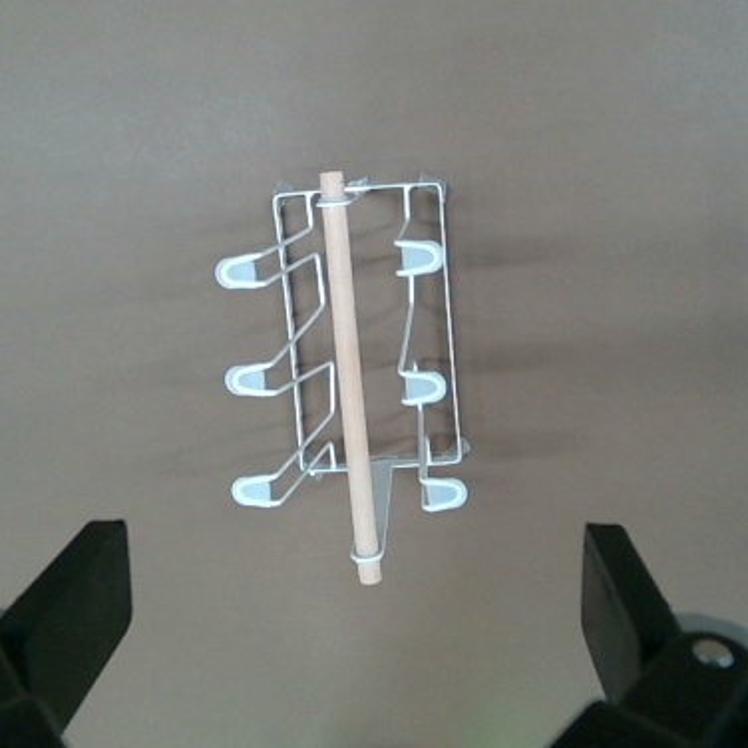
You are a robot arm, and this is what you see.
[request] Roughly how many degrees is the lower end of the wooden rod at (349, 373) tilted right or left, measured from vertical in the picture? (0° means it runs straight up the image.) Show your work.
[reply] Ends: lower (370, 584); upper (330, 172)
Result: 6° right
